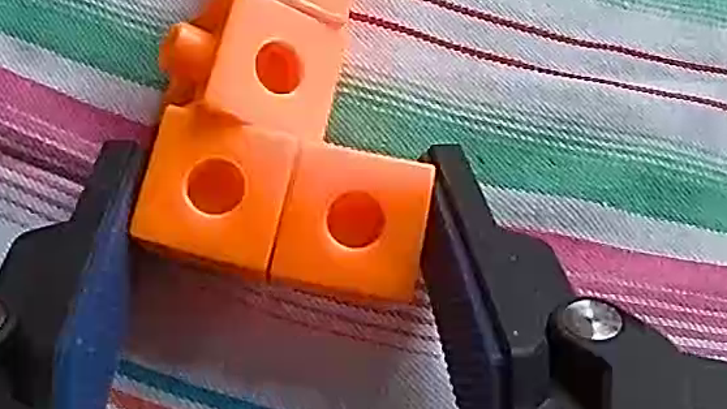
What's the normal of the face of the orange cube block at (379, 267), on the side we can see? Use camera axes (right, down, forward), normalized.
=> x=0.12, y=-0.14, z=-0.98
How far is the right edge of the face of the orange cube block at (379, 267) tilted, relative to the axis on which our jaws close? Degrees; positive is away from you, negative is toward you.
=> 1
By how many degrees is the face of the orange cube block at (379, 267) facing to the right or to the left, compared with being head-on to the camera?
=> 8 degrees right
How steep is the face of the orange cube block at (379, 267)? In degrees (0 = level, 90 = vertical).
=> 7 degrees
